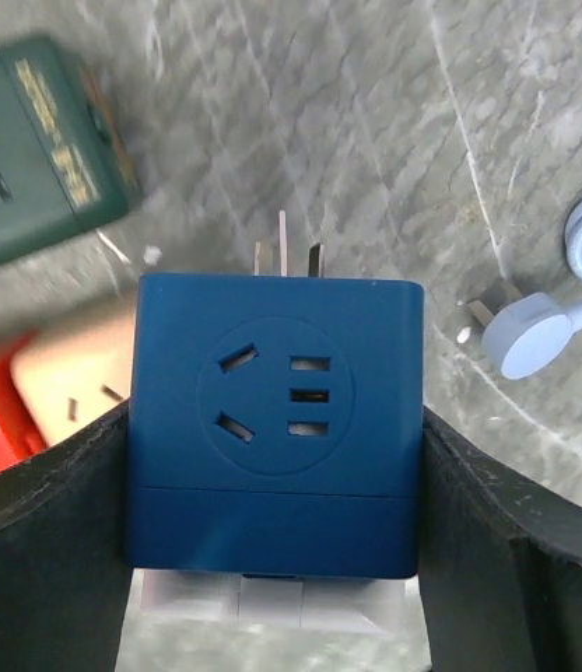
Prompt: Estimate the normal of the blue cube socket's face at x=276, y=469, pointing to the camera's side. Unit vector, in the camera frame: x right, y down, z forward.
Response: x=-0.05, y=-0.24, z=-0.97

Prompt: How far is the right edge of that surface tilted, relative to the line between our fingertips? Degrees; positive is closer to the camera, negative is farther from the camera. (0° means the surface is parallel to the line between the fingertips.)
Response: 1

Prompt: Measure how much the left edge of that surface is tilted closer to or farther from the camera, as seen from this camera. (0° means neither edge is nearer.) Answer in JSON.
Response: {"direction": "farther", "degrees": 4}

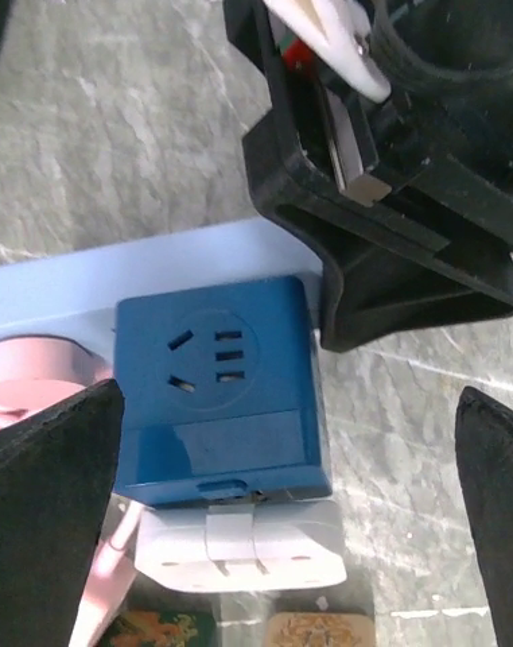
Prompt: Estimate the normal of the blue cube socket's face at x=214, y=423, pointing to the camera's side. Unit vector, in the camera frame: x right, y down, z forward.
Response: x=-0.21, y=-0.42, z=-0.88

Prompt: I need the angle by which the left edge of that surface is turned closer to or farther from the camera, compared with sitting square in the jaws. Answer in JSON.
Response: {"direction": "farther", "degrees": 7}

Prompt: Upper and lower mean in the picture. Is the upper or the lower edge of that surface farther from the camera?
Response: upper

